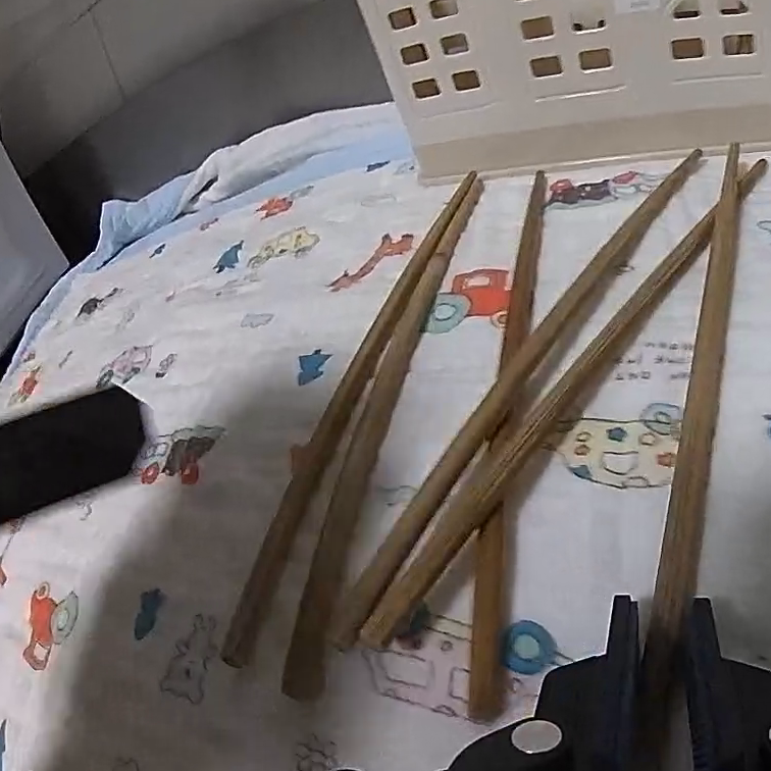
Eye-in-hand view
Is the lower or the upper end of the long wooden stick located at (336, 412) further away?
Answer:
the upper end
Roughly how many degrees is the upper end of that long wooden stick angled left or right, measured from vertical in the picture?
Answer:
right by 26°
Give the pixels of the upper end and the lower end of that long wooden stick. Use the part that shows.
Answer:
(475, 175) and (233, 666)
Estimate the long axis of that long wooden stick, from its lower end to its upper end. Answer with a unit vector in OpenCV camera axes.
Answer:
x=0.36, y=-0.74, z=0.57
